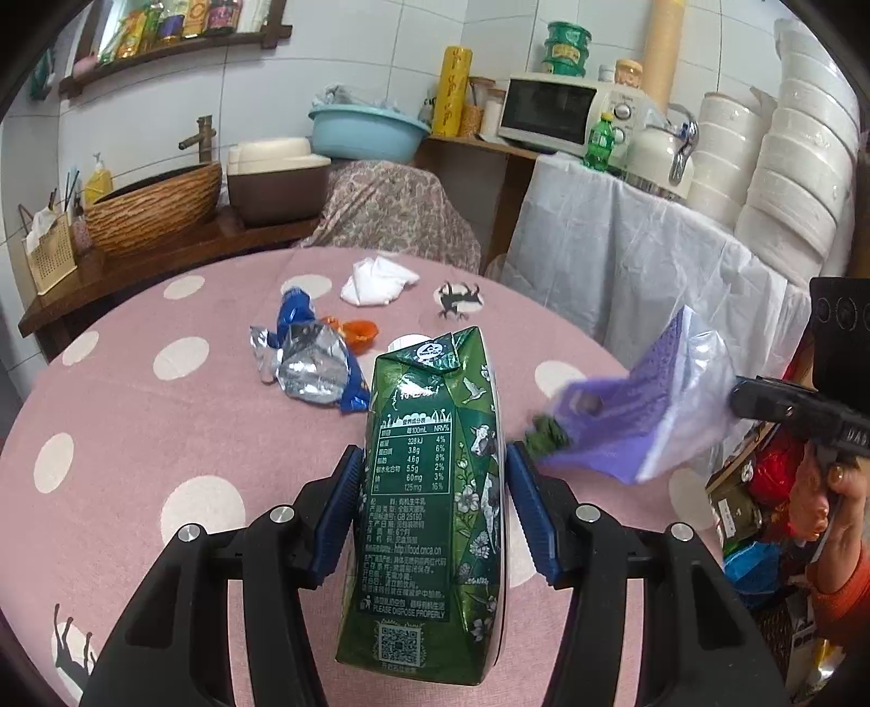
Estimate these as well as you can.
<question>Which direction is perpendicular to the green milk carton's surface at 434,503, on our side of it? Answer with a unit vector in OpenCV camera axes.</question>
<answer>(-0.17, -0.59, -0.79)</answer>
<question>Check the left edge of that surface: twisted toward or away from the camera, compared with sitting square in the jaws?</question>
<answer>Away from the camera.</answer>
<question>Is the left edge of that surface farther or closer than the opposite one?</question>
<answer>Farther.</answer>
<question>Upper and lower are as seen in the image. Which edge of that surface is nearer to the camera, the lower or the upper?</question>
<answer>The lower edge.</answer>
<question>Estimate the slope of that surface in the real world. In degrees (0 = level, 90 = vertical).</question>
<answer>24°.</answer>
